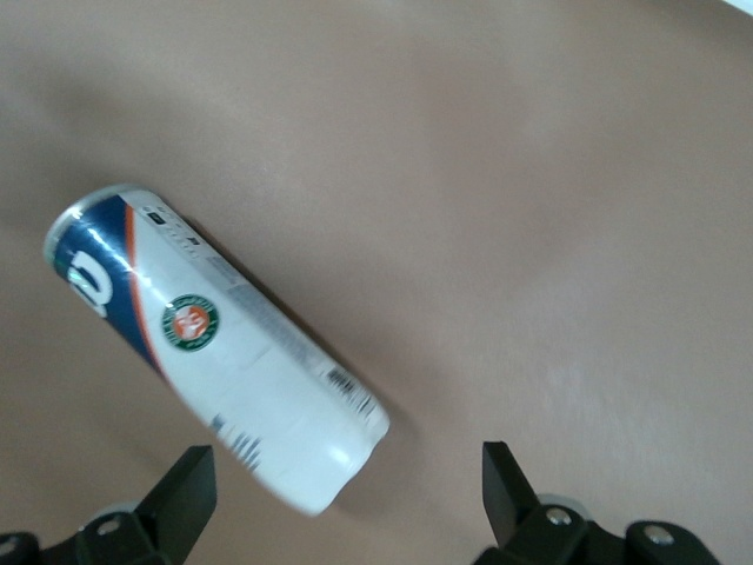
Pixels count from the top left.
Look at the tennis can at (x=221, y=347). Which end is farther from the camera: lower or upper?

Upper.

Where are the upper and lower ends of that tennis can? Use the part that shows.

(x=77, y=201) and (x=352, y=478)

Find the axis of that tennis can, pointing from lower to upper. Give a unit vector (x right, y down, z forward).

[-0.73, -0.66, 0.15]

